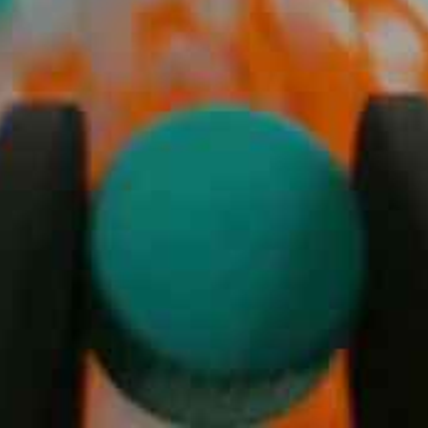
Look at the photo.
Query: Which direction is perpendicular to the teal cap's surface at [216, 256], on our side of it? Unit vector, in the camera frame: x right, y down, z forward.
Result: [0.11, -0.49, -0.86]
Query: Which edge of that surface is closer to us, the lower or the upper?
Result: the lower edge
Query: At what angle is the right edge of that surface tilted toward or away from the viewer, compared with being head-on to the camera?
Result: away from the viewer by 7 degrees
